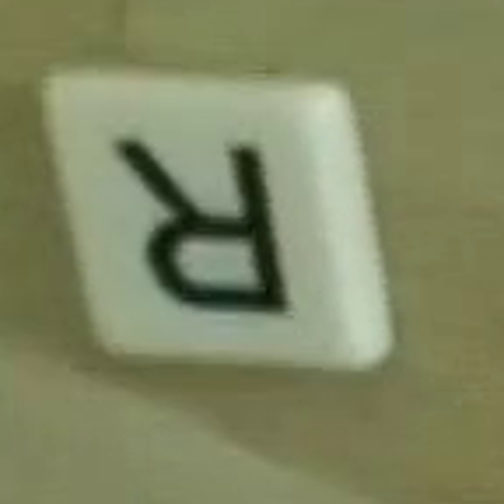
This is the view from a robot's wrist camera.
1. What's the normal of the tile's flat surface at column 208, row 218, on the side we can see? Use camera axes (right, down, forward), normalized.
(-0.48, 0.28, -0.83)
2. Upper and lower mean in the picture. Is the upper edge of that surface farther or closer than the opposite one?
Closer.
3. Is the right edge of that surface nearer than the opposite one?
Yes.
